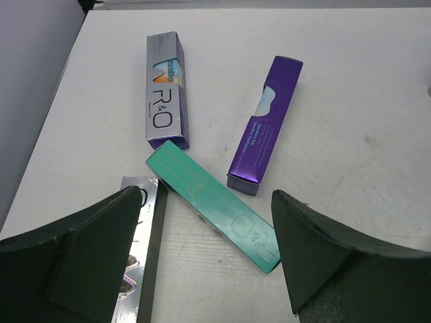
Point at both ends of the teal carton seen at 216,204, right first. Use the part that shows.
280,261 and 156,149
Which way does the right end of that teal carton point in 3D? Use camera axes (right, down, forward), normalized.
(0.72, 0.60, -0.33)
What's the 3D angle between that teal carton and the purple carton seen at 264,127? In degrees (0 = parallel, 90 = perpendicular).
69°.
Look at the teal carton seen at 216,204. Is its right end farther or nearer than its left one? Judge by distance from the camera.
Nearer.
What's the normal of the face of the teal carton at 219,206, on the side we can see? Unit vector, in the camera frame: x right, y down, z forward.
(-0.09, -0.40, -0.91)
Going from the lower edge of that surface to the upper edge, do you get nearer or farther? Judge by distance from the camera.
Farther.
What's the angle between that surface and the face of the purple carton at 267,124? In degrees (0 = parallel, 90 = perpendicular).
3°.
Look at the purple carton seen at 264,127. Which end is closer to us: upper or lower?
Lower.
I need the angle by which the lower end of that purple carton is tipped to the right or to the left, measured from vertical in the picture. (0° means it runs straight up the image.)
Left by 21°.
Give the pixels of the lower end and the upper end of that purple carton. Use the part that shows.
239,190 and 291,58
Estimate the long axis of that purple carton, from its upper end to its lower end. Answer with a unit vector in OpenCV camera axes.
(-0.38, 0.86, -0.35)
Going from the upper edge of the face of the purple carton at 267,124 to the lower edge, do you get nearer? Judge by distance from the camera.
Yes.
